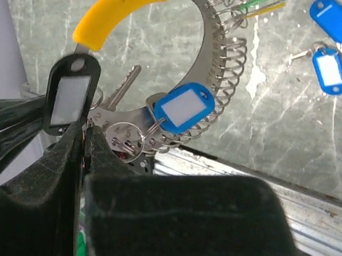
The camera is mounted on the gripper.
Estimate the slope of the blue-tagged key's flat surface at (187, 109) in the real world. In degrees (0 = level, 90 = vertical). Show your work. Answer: Normal (right, down, forward): (0.23, 0.08, -0.97)
Up: (-0.54, 0.46, -0.70)
Result: 54 degrees
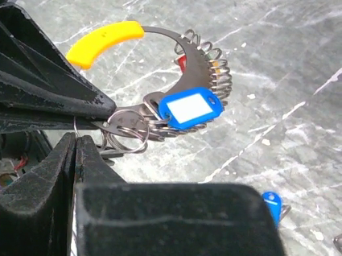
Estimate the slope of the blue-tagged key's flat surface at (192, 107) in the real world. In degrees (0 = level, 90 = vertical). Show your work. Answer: Normal (right, down, forward): (0.48, -0.43, -0.76)
Up: (-0.30, -0.09, -0.95)
Result: 52 degrees
